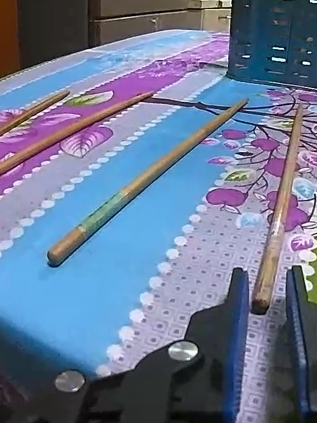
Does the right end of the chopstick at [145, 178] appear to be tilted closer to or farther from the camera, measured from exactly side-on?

farther

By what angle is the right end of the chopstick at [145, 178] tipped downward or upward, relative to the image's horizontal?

39° up

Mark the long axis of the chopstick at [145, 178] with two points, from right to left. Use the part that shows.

[248, 99] and [48, 263]

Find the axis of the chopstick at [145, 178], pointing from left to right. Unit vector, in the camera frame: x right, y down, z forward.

x=0.52, y=-0.51, z=0.68

